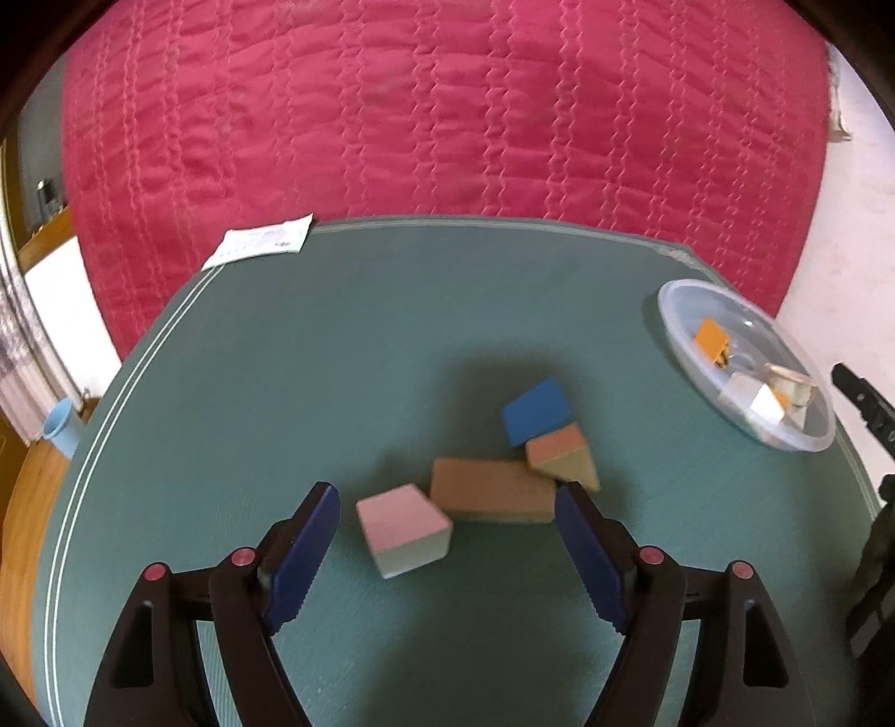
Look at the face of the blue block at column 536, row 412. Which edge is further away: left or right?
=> Left
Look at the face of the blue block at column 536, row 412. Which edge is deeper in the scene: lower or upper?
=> Upper
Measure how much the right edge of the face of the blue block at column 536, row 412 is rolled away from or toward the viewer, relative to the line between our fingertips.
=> 43 deg toward
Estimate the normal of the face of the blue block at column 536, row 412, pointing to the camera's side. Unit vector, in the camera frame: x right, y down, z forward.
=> (-0.68, -0.50, -0.54)
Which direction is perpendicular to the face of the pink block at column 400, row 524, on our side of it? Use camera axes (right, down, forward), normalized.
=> (-0.01, -0.87, -0.50)
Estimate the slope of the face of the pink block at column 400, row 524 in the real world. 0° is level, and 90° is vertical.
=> 12 deg
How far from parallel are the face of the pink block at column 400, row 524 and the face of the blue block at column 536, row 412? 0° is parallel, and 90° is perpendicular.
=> 45 deg
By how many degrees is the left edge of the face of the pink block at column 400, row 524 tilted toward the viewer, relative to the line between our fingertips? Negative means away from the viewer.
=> -1
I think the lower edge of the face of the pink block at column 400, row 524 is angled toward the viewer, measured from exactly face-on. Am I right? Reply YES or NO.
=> YES
